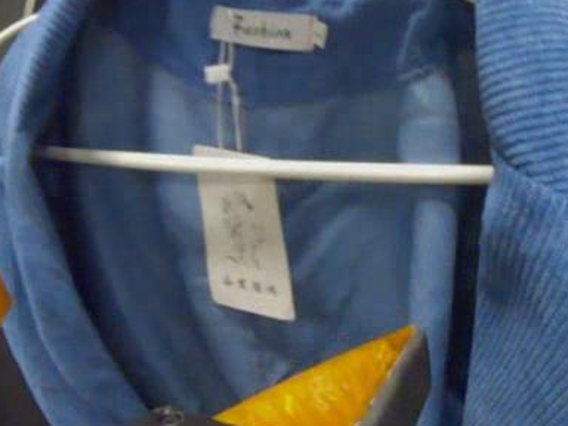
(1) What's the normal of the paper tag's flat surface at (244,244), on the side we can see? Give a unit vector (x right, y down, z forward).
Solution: x=-0.41, y=0.38, z=-0.83
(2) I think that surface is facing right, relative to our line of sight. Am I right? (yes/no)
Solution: no
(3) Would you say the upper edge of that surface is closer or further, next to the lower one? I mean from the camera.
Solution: closer
